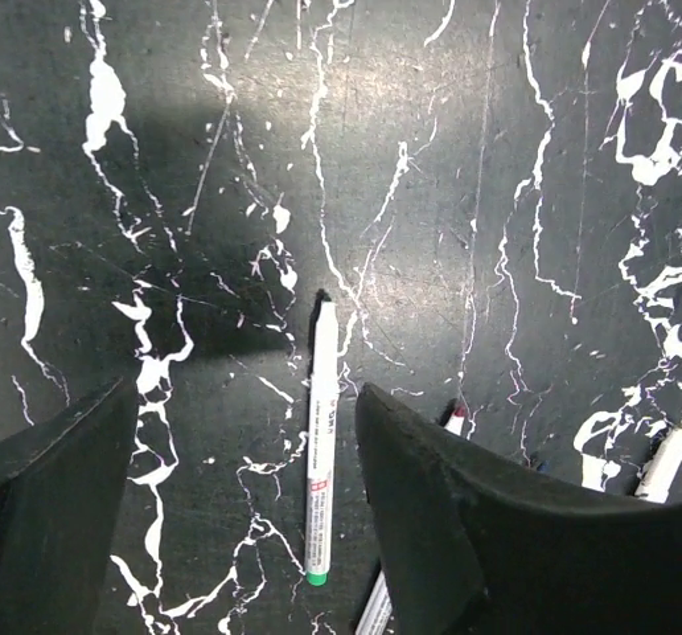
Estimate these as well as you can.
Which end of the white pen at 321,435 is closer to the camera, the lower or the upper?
The upper end.
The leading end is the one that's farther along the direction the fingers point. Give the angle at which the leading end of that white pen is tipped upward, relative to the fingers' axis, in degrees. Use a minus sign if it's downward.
56
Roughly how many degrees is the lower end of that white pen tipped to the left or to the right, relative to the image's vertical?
2 degrees to the left.
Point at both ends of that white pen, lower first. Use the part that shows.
316,585 and 325,299
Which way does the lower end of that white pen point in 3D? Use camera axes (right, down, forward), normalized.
[-0.04, 0.96, 0.27]
